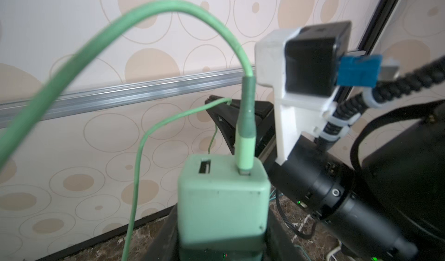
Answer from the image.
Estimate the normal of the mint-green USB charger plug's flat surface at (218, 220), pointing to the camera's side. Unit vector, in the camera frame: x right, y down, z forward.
x=0.02, y=0.27, z=-0.96
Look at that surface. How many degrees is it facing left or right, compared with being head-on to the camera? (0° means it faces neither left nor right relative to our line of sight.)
0°
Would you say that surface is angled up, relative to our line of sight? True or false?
false
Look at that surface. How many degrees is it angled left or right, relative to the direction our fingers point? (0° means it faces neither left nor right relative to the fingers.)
0°
